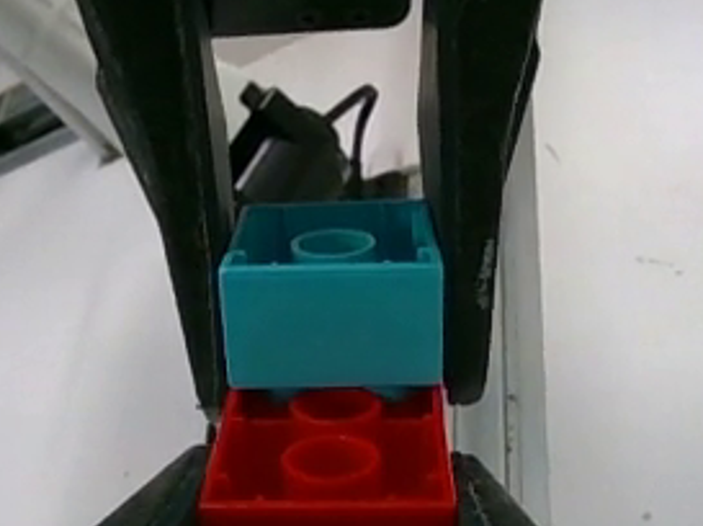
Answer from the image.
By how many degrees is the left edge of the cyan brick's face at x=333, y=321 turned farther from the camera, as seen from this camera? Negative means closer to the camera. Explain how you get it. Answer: Normal (right, down, forward): [-0.03, 0.29, -0.96]
Result: 3
